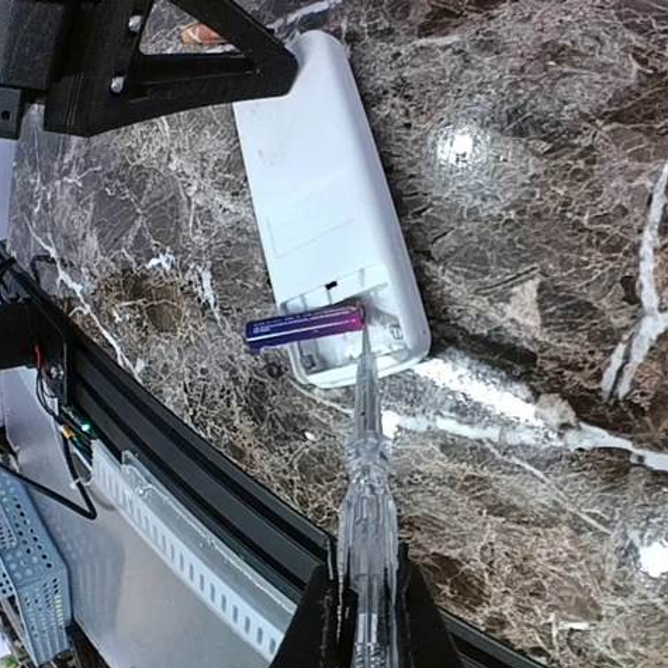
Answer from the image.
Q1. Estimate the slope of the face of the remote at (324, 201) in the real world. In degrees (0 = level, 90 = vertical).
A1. 2°.

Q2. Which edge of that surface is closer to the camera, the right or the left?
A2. Right.

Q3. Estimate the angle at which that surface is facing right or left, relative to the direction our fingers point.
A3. 34° left.

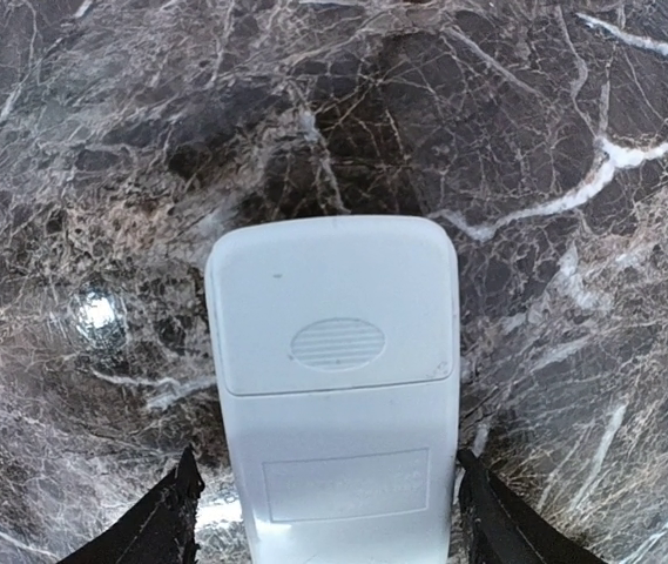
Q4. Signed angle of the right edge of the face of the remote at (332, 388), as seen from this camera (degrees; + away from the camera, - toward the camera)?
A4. 3

